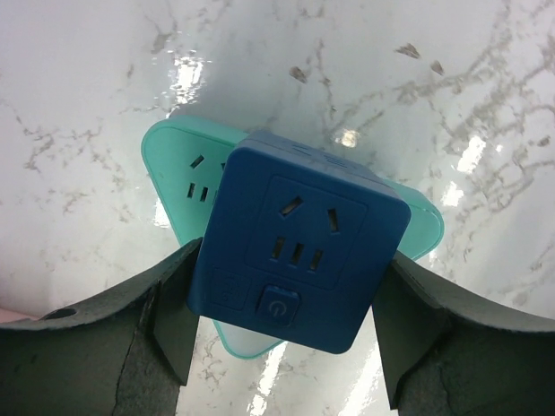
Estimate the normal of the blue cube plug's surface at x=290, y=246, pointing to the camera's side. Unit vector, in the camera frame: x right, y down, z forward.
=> x=-0.02, y=0.34, z=-0.94
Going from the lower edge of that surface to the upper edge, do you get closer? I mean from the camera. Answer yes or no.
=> Yes.
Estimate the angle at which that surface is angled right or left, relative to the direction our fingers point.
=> 1 deg right.
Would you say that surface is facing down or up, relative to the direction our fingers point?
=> Up.
